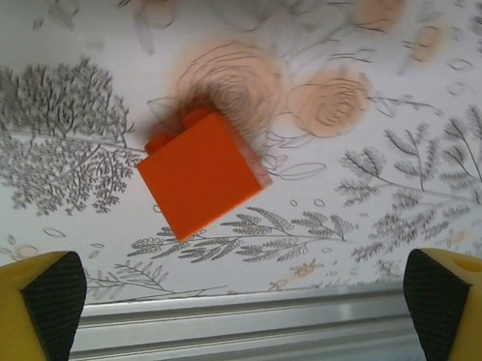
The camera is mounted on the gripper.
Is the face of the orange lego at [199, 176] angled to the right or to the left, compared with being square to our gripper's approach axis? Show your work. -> Normal (right, down, forward): x=-0.16, y=0.07, z=-0.98
Fingers: x=-0.01, y=-0.55, z=0.83
Result: left
